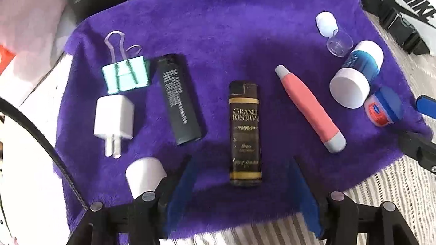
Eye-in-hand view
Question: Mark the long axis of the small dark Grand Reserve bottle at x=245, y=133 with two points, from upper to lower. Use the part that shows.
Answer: x=245, y=80 and x=245, y=185

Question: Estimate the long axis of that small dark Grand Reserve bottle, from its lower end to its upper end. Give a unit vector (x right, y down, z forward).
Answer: (0.05, -0.96, 0.28)

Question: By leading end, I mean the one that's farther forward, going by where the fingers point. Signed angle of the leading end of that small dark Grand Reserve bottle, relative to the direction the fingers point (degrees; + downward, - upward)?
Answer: -55

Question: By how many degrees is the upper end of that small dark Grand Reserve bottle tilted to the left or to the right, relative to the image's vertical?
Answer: 0 degrees

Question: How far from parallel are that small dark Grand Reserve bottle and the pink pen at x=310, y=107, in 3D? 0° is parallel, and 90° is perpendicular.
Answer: 33 degrees

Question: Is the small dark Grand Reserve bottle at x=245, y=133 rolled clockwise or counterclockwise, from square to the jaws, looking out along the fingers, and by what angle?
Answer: 0 degrees

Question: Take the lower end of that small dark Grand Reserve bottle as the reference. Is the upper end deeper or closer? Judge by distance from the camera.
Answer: deeper

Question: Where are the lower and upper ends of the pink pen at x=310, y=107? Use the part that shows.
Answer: x=340, y=151 and x=278, y=65

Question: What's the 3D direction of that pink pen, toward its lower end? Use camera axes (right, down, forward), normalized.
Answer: (0.51, 0.82, -0.27)

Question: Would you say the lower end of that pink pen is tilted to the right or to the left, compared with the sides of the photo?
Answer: to the right

